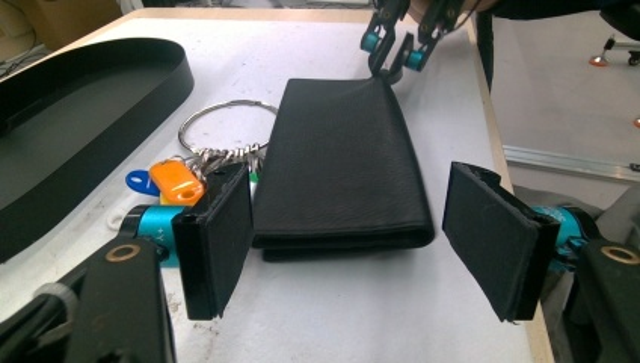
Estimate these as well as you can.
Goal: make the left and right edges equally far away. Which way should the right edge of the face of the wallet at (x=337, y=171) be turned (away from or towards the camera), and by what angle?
turn it away from the camera by 6°
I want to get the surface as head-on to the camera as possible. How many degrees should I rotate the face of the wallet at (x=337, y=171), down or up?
turn it down by 49°
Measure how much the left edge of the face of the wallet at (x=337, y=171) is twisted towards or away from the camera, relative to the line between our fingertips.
away by 6°
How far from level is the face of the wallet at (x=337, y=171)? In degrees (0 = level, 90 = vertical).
3°
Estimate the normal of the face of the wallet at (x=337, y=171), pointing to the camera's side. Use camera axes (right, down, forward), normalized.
x=-0.11, y=-0.73, z=-0.68
